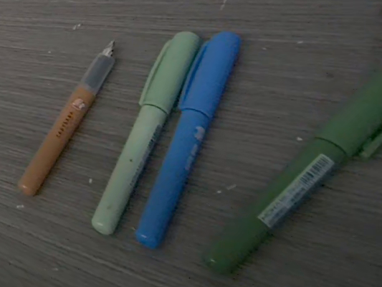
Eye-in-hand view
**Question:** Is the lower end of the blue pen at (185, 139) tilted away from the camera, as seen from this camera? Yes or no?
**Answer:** no

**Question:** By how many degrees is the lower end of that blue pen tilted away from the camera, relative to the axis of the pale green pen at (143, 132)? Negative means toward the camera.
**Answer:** 0

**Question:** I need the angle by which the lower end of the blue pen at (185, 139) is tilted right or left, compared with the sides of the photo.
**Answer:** left by 20 deg

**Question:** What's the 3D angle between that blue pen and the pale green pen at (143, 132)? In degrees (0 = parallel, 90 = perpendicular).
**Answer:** 1 deg

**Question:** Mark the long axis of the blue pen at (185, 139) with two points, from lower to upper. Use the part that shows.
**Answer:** (146, 246) and (225, 30)

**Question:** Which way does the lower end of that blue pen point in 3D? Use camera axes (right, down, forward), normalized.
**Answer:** x=-0.30, y=0.82, z=-0.49

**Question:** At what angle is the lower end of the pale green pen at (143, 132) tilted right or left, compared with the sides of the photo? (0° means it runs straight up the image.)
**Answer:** left by 24 deg

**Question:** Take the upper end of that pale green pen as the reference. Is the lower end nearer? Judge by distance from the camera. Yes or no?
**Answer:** yes

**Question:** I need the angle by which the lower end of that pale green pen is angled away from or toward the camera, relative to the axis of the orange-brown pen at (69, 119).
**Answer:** 0 deg

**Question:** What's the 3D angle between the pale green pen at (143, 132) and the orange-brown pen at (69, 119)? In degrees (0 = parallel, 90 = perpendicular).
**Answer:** 4 deg

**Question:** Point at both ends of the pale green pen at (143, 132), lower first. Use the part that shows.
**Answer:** (100, 232) and (188, 31)

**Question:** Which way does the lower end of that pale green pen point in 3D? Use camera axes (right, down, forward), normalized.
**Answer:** x=-0.32, y=0.81, z=-0.49

